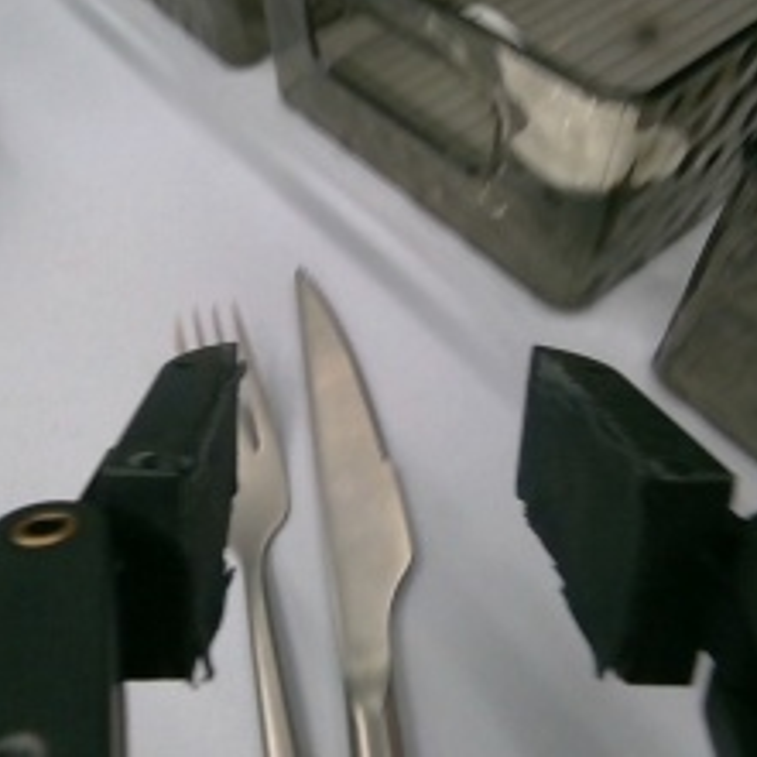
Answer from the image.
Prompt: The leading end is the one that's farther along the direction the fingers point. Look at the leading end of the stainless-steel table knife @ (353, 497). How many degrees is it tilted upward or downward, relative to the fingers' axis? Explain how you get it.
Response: Ends: upper (321, 269); lower (388, 755)
Axis, lower to upper (right, down, forward): (-0.14, -0.83, 0.54)
Fingers: (-0.09, -0.35, 0.93)
Result: up by 36°

